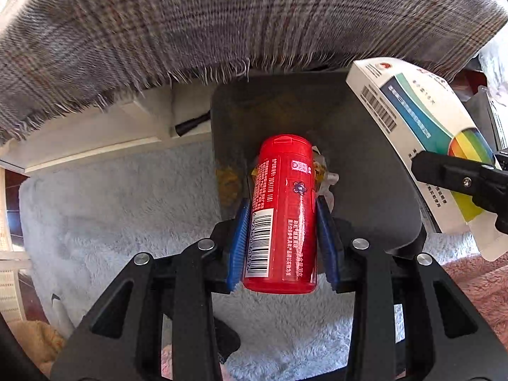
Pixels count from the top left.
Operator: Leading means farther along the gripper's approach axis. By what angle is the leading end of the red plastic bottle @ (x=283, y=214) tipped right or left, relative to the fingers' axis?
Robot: right by 4 deg
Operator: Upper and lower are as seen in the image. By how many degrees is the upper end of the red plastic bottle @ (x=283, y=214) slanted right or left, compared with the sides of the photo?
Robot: right by 4 deg
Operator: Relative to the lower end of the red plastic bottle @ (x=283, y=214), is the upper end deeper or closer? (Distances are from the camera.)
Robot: deeper
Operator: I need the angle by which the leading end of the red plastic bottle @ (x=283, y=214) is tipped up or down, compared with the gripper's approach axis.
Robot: up by 30 deg
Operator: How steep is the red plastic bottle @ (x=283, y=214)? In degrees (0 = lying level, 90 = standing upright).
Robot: 31 deg
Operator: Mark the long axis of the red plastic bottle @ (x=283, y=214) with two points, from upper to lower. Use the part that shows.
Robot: (x=288, y=134) and (x=277, y=293)
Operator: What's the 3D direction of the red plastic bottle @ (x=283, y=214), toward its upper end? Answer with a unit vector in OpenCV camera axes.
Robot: [0.14, -0.83, 0.54]
